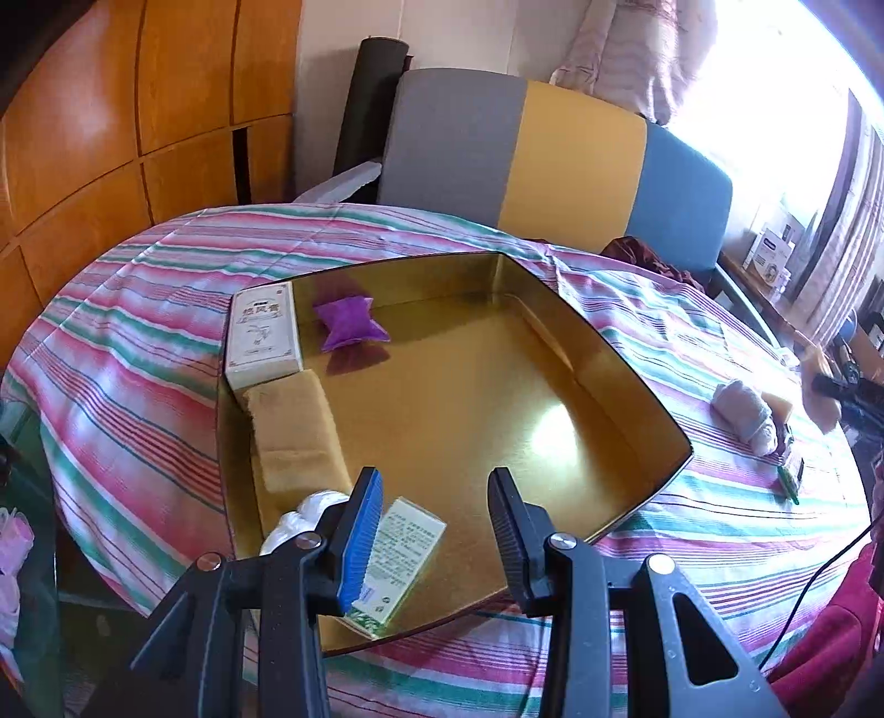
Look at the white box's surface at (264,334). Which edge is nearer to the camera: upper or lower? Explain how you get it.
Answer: Normal (right, down, forward): [0.17, -0.71, -0.69]
Result: lower
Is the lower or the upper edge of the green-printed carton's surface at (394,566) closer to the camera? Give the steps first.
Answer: Normal (right, down, forward): [0.14, -0.73, -0.67]
Result: lower
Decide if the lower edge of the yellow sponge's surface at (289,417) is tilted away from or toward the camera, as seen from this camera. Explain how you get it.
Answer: Normal (right, down, forward): [0.07, -0.85, -0.53]
Result: toward
